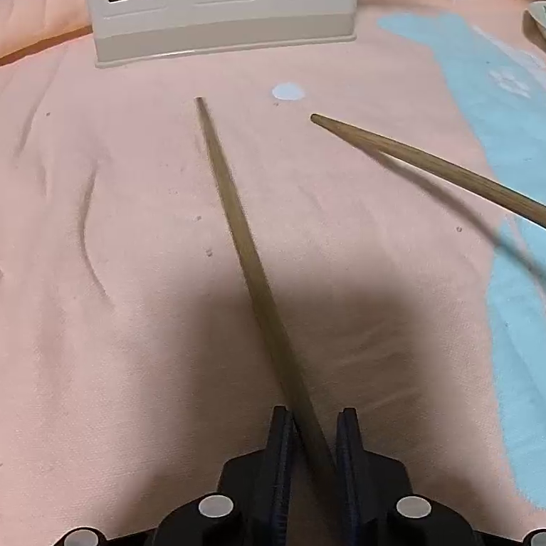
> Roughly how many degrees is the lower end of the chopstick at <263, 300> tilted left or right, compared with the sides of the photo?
19° right.
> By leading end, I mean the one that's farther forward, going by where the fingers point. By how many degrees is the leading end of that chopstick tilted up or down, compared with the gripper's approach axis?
43° up.
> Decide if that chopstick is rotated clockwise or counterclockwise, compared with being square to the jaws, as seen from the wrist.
Counterclockwise.
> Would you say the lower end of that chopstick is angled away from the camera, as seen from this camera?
No.
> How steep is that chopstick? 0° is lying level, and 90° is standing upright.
0°.
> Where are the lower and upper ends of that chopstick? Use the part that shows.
<336, 500> and <198, 97>
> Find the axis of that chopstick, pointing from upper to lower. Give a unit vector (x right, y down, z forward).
[0.28, 0.76, -0.58]
